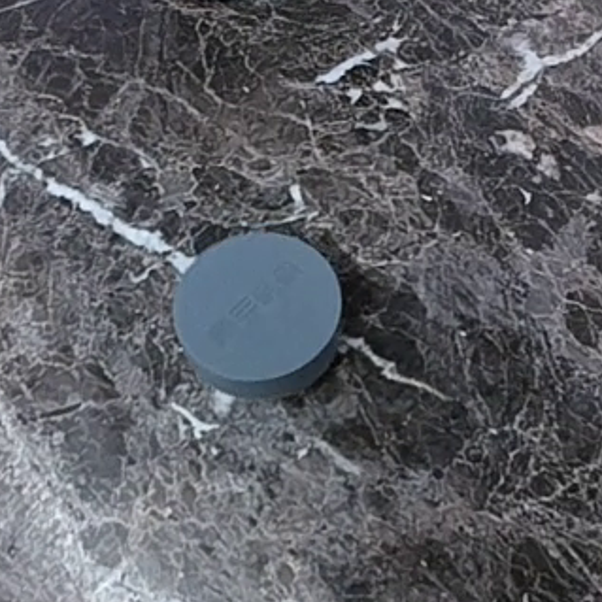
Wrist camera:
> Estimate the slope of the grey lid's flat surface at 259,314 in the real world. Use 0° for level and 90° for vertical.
1°
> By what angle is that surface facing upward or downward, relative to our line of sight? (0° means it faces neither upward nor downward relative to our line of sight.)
18° upward
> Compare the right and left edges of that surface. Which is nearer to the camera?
the right edge
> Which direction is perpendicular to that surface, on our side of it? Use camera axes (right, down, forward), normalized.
(-0.13, -0.33, -0.94)
